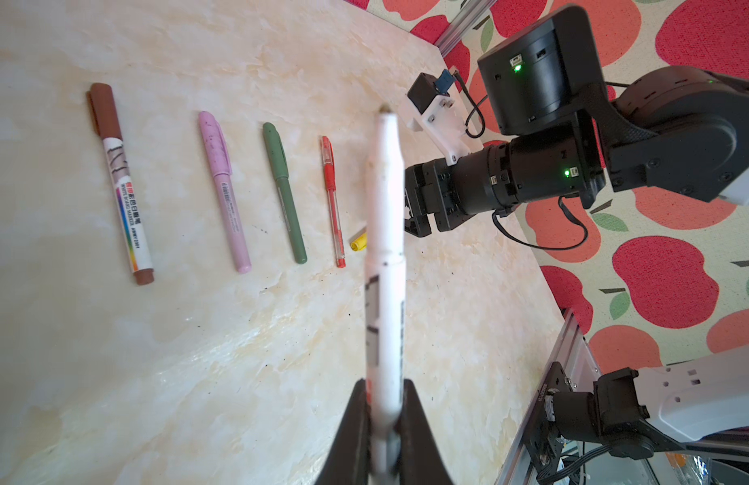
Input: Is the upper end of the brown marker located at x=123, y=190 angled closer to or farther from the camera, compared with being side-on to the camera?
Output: farther
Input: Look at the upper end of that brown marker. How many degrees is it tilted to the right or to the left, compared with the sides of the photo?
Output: 14° left
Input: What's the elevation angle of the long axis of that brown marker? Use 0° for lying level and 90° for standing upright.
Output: 1°
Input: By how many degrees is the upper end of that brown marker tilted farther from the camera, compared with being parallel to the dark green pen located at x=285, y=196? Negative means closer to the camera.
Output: 2
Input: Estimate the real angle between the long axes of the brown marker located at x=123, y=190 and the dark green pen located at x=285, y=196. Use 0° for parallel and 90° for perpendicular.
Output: 5°
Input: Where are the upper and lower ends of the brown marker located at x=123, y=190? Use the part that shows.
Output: x=97, y=82 and x=146, y=284
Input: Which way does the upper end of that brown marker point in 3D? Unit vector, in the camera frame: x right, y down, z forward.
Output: [-0.37, -0.92, 0.14]
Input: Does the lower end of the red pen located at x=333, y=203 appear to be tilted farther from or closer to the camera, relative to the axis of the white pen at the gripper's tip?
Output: closer
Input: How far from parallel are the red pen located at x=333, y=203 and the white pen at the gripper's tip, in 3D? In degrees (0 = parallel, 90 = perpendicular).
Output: 32°
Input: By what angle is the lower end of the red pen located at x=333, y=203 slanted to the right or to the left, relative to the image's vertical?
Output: 7° right
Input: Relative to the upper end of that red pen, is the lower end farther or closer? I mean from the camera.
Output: closer
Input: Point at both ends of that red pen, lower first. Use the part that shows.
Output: x=341, y=267 and x=324, y=136
